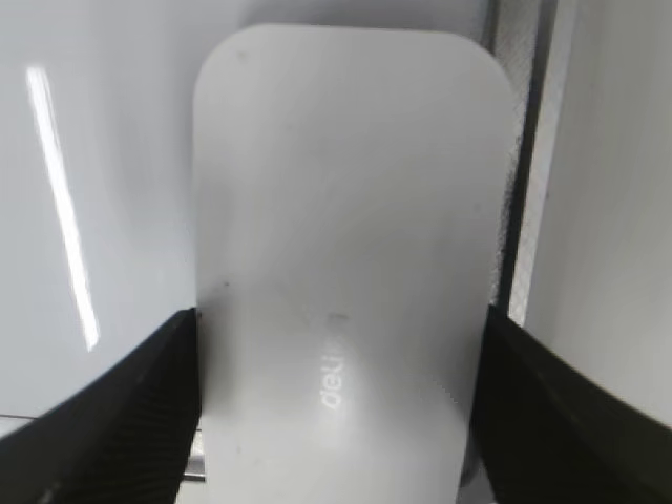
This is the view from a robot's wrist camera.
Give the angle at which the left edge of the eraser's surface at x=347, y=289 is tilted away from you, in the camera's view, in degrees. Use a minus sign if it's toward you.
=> 1
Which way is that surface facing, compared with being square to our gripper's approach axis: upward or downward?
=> Up.
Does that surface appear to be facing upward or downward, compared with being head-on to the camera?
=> Down.
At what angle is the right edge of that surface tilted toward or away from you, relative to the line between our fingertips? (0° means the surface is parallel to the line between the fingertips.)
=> 3° toward.
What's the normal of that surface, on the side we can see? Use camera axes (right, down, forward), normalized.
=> [-0.04, 0.28, -0.96]
